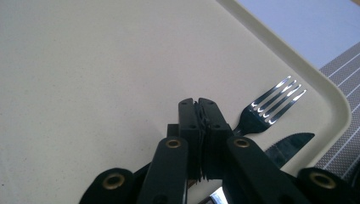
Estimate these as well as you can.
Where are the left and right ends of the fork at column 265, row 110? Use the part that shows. column 235, row 135 and column 299, row 82
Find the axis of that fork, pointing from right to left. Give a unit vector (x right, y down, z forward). (-0.79, 0.47, -0.40)
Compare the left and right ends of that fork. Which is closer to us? the left end
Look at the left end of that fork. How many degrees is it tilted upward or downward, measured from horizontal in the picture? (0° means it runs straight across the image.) 39° downward
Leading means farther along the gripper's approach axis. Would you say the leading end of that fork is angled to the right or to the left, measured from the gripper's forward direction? to the right
